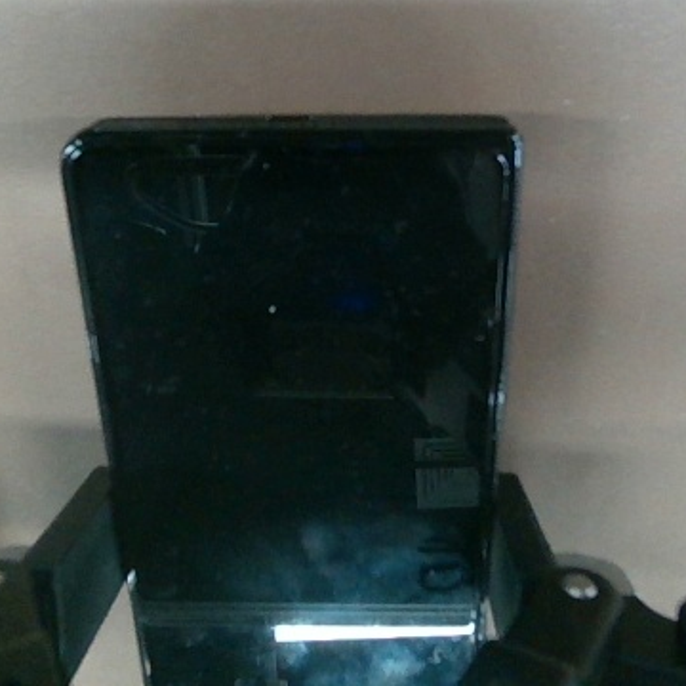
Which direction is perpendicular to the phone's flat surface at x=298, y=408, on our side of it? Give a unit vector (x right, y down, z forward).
[-0.05, 0.44, -0.90]
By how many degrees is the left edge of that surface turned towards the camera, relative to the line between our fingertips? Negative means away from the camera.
-2
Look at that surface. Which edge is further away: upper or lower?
Lower.
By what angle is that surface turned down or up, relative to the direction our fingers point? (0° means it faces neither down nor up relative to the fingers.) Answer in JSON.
{"direction": "down", "degrees": 11}
